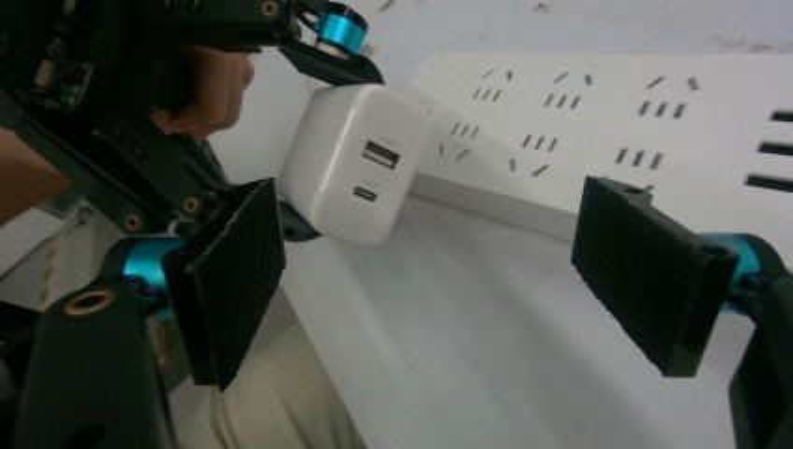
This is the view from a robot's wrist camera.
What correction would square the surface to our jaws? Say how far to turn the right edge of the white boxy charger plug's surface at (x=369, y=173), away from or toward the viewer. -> turn it toward the viewer by 18°
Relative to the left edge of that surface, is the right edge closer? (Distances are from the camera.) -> no
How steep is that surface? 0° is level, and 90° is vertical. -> 65°
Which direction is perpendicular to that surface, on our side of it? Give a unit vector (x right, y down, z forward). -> [0.31, 0.22, -0.92]
